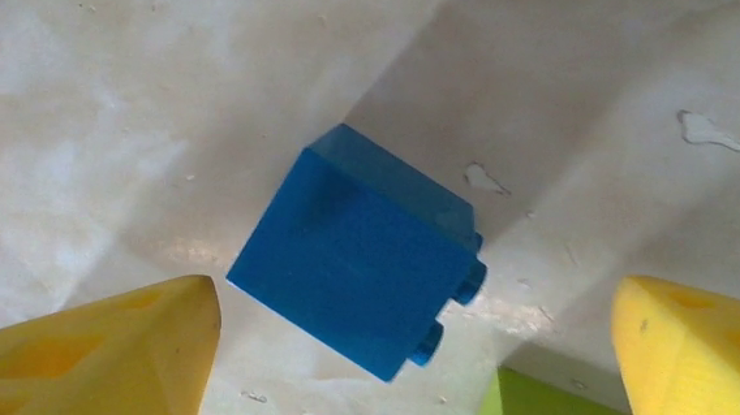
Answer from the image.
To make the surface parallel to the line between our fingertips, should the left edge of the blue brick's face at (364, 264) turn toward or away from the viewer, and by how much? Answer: Turn it 3° toward the viewer.
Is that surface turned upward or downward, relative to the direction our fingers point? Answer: Upward.
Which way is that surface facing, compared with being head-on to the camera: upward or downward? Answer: Downward.
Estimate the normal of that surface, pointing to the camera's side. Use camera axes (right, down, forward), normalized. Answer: (-0.12, 0.27, -0.96)
